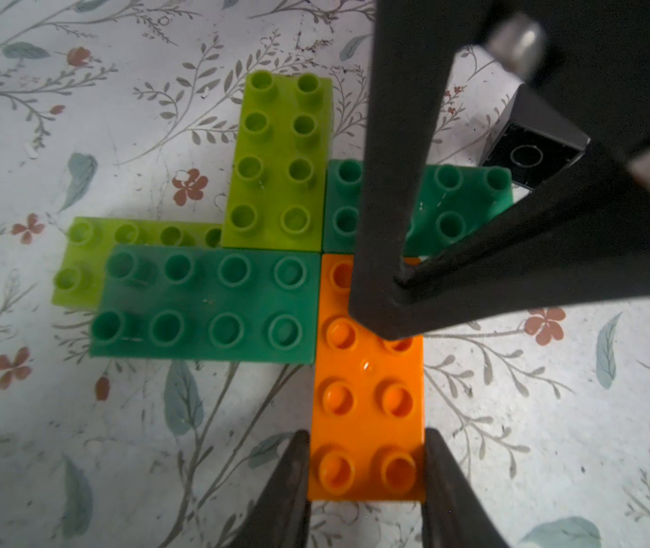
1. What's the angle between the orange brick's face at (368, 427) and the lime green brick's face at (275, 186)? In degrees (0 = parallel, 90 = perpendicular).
1°
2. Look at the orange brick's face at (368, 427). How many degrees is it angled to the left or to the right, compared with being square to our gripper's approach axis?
3° right
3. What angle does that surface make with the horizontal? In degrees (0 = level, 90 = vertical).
1°
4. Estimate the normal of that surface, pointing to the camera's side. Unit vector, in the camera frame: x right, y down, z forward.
(-0.10, -0.26, -0.96)
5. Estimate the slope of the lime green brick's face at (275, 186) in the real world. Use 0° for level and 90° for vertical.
1°
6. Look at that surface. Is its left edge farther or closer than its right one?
farther
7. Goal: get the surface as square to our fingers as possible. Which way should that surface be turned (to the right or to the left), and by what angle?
turn it 1° left
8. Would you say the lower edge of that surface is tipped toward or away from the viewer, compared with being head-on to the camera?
toward
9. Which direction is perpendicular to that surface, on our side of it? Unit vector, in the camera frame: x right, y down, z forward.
(-0.13, -0.26, -0.96)
